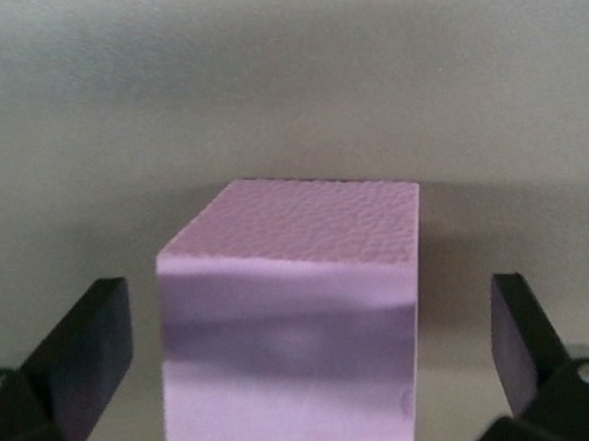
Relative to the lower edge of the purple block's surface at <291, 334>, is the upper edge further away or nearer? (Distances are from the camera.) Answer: nearer
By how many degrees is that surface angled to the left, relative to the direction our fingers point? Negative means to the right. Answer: 7
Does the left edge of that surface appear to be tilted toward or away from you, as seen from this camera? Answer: away
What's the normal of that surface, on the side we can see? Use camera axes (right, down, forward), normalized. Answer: x=-0.20, y=0.33, z=-0.93
